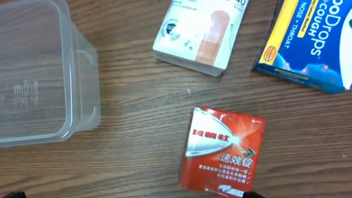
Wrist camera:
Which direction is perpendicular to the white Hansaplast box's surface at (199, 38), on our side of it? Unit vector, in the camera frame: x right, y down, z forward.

x=-0.05, y=-0.04, z=-1.00

